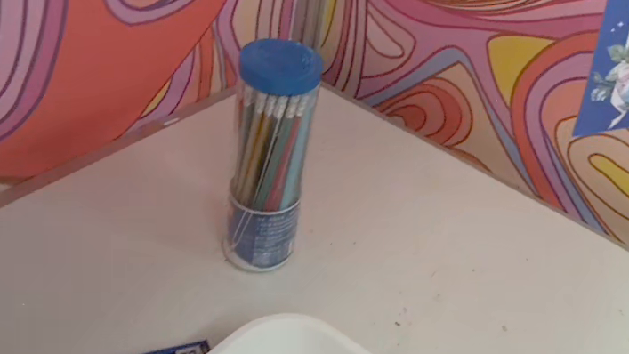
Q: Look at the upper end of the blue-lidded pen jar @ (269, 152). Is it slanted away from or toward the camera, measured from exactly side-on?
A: toward the camera
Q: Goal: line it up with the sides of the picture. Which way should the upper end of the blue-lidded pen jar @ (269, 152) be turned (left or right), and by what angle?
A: turn it left by 8°
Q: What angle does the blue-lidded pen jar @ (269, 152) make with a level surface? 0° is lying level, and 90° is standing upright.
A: 89°
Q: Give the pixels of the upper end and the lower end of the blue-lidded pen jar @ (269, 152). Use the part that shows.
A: (284, 40) and (252, 270)
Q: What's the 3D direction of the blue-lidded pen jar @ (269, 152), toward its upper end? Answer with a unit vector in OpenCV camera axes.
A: [0.13, -0.77, -0.62]
